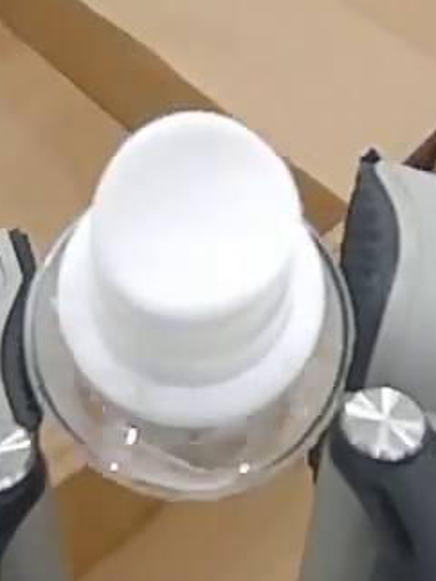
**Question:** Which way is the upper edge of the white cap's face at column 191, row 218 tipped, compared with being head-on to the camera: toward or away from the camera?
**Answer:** away

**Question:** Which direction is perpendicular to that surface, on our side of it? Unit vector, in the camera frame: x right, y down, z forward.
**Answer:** [0.02, -0.30, -0.95]

